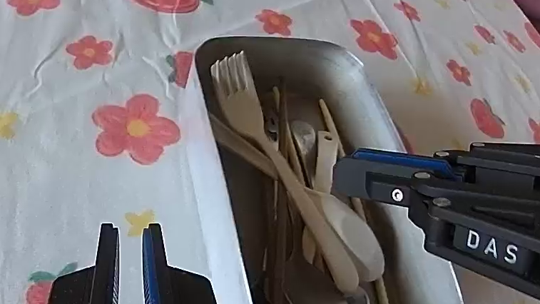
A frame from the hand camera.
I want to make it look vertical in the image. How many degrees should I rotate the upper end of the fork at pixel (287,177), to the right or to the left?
Turn it to the right by 32°

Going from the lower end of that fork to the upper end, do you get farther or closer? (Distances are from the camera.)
Farther

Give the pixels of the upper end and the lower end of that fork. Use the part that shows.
(212,65) and (355,292)

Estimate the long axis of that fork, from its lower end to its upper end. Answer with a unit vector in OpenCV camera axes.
(-0.54, -0.81, 0.26)

